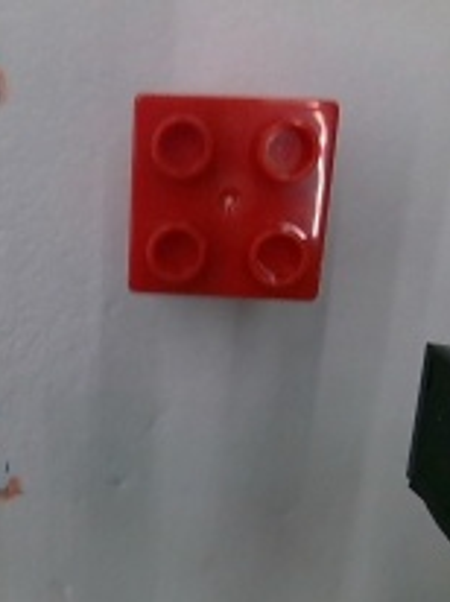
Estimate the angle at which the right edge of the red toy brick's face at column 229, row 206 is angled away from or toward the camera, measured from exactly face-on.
Away from the camera by 6 deg

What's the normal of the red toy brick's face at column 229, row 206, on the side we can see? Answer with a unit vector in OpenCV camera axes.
x=0.10, y=0.20, z=-0.97

